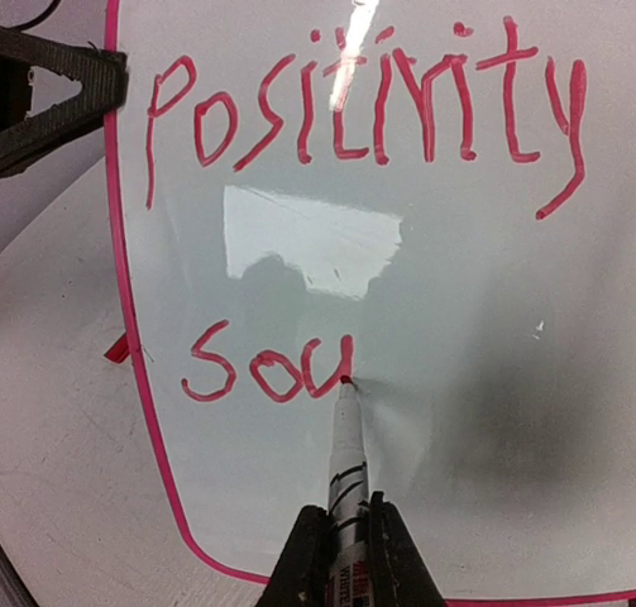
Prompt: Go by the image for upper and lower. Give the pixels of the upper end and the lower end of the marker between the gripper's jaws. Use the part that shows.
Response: (345,376) and (352,606)

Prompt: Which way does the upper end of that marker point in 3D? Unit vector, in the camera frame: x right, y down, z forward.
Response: [0.05, -0.33, 0.94]

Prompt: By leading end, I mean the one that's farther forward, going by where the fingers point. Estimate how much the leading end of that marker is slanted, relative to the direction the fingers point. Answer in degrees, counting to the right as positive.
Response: -1

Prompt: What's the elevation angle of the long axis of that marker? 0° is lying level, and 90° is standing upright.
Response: 31 deg.

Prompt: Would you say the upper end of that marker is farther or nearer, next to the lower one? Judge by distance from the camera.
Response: Farther.

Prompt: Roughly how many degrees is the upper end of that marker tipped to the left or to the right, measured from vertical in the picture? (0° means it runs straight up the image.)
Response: 2 deg left.

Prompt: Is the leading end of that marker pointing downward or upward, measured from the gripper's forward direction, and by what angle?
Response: 7 deg down.

